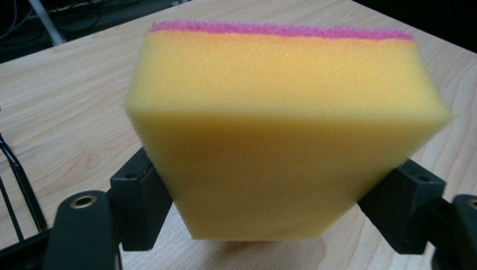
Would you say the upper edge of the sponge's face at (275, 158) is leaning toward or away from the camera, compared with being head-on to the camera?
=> toward the camera
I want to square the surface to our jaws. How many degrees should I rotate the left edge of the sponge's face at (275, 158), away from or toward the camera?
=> 0 degrees
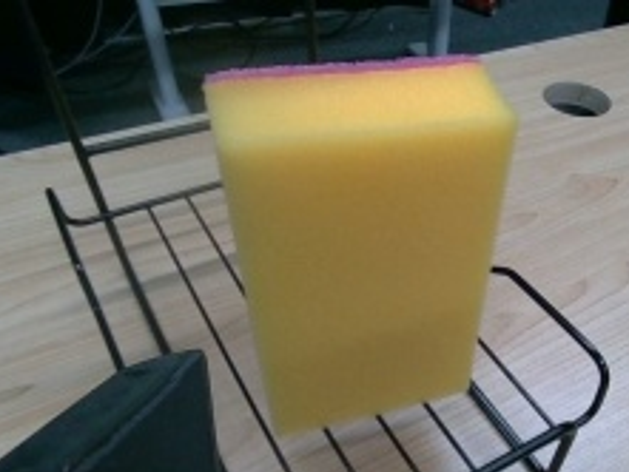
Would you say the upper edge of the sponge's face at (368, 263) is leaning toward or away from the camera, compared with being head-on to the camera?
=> toward the camera
